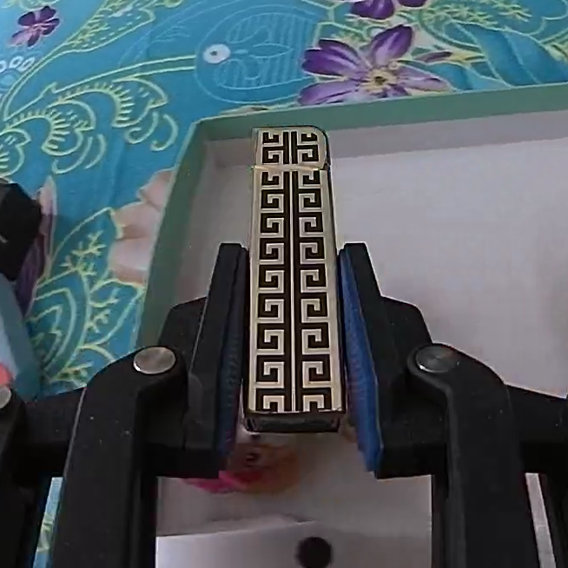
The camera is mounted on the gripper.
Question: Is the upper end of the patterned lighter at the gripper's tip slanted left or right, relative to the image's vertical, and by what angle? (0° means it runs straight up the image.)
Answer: left by 1°

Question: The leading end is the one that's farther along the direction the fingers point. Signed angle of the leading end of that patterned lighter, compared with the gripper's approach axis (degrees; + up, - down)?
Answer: 27

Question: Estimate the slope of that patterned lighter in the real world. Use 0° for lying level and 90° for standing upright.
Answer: 6°

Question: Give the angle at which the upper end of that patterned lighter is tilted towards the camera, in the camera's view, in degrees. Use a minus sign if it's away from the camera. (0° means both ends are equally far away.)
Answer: -34

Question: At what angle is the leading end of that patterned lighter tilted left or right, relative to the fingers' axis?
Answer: left by 1°

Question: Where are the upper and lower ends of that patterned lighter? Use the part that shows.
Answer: <290, 127> and <297, 432>

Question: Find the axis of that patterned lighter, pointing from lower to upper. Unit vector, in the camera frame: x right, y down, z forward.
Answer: (-0.01, -0.86, 0.51)

